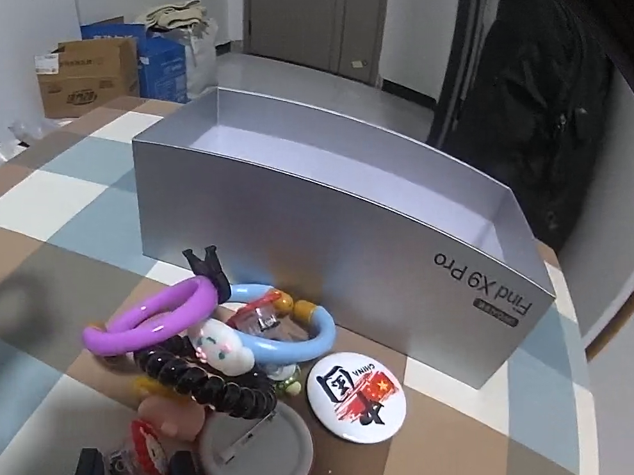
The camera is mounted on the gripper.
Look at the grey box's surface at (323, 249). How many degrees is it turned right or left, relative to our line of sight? 14 degrees left
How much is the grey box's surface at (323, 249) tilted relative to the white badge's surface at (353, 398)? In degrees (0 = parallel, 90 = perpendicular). 87 degrees
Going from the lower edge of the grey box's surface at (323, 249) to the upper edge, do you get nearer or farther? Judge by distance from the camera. nearer
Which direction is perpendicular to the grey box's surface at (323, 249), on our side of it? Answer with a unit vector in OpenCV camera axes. x=-0.21, y=0.52, z=-0.83
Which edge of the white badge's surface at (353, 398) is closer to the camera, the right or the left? the left edge
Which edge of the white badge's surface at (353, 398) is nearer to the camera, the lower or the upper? the lower edge
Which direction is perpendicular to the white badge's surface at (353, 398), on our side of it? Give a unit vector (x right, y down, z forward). x=0.19, y=-0.84, z=-0.50
